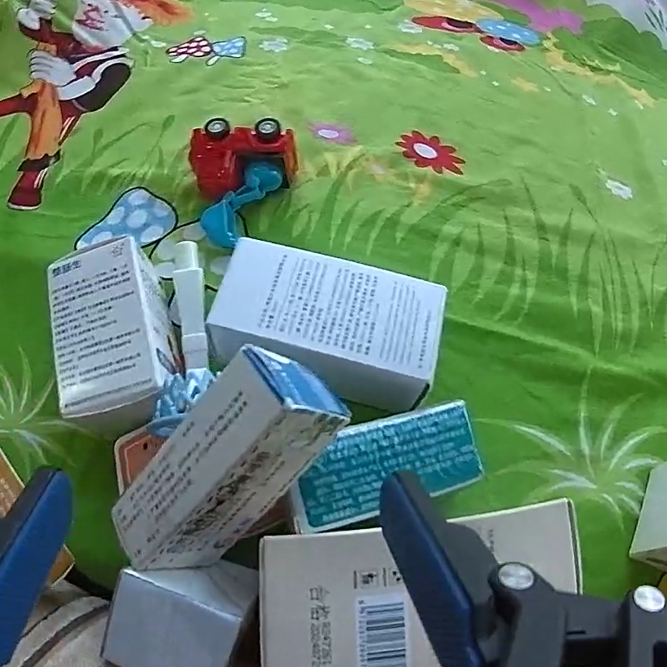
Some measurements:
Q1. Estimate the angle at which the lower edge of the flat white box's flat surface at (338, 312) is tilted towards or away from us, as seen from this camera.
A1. 29 deg towards us

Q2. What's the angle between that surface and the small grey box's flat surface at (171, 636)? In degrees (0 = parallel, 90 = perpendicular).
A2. 16 deg

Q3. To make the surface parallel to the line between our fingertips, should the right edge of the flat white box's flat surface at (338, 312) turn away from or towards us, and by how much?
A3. Turn it 7 deg away from us

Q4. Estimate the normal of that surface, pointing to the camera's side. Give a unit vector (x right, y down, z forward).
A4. (0.08, -0.45, -0.89)

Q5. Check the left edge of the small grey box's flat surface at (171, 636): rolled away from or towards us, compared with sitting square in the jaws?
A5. Away from us

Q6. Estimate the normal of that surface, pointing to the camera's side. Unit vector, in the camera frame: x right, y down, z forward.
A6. (-0.03, -0.21, -0.98)

